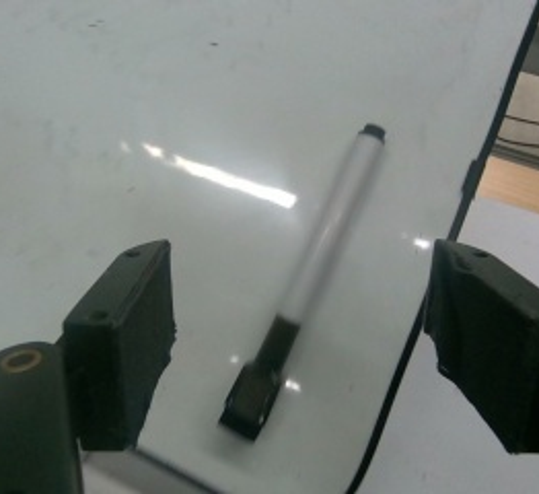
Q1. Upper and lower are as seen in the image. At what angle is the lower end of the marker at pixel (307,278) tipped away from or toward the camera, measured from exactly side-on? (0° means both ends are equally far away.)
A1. 4° toward.

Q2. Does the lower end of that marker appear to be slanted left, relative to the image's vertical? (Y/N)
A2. Y

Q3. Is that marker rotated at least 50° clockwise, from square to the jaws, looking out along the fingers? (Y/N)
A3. N

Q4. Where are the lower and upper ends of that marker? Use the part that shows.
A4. (237,432) and (376,125)

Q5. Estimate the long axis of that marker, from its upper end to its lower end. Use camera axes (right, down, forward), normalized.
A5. [-0.42, 0.90, -0.09]

